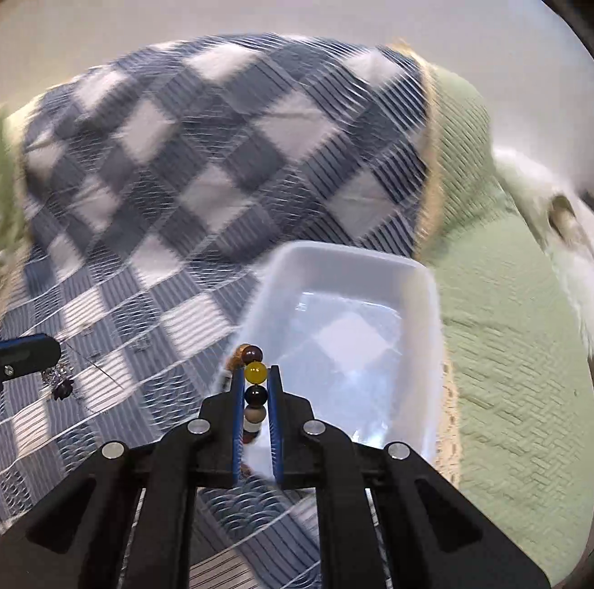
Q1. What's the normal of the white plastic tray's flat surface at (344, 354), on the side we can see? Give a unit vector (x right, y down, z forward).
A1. (0.02, -0.64, -0.77)

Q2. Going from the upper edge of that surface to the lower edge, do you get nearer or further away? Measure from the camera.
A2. nearer

